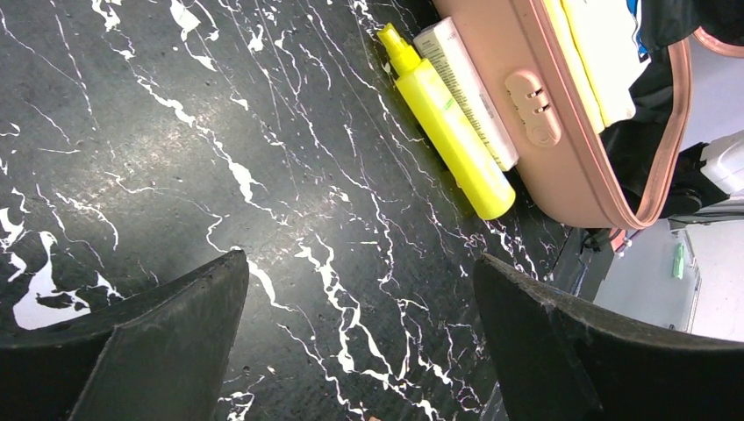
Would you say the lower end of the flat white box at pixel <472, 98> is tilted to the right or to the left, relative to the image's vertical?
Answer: to the right
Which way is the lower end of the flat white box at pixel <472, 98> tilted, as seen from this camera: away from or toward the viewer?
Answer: away from the viewer
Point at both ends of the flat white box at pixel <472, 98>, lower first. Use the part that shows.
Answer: <511, 168> and <432, 25>
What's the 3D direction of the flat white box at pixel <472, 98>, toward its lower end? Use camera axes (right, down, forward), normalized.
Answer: [0.56, 0.75, 0.35]
